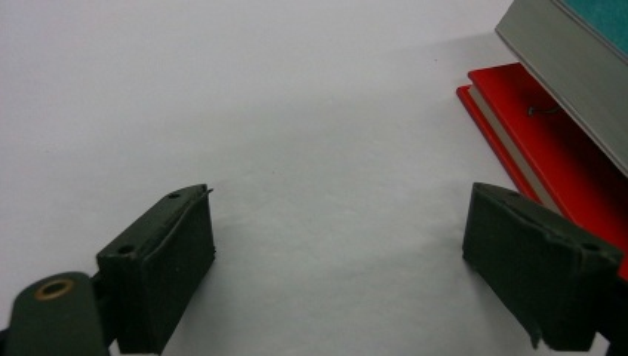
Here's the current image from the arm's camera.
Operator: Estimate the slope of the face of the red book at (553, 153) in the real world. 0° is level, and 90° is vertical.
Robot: 1 deg
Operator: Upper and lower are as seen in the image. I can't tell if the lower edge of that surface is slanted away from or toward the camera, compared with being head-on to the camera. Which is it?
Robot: toward the camera
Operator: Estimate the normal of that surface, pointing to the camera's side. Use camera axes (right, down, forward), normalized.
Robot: x=0.00, y=-0.48, z=-0.87
